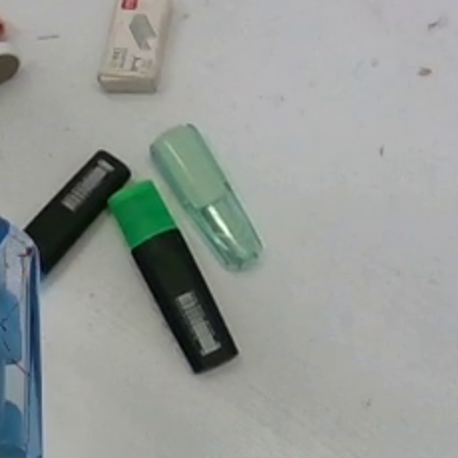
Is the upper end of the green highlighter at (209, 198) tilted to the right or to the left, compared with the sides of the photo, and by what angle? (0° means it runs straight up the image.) to the left by 32 degrees
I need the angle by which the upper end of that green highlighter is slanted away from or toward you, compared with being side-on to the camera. away from me by 17 degrees
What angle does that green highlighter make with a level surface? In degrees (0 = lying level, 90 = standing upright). 5 degrees
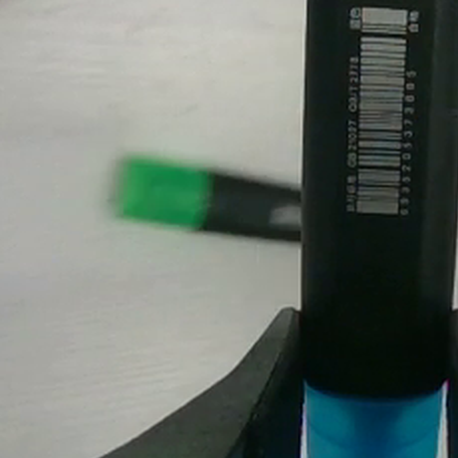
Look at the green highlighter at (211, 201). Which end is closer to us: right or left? the left end
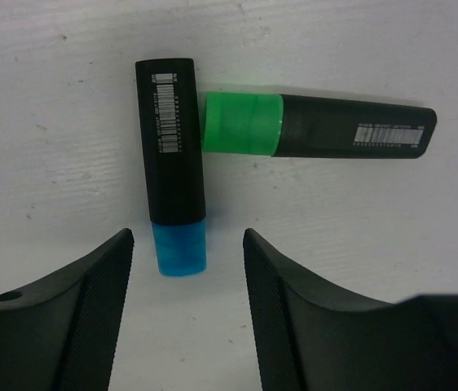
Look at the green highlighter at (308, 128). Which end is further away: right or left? the right end
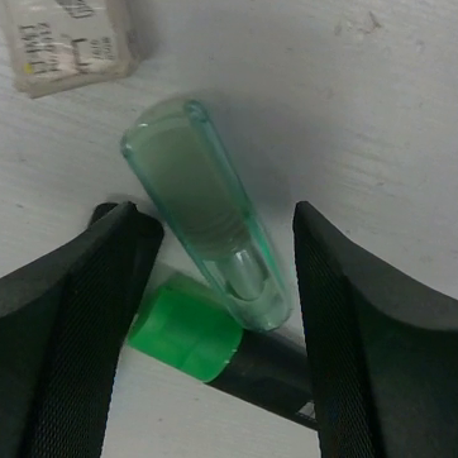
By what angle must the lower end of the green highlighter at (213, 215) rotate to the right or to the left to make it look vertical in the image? turn it to the left by 29 degrees
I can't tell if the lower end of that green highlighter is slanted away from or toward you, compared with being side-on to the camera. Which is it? away from me
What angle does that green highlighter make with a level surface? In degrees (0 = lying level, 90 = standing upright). 3 degrees
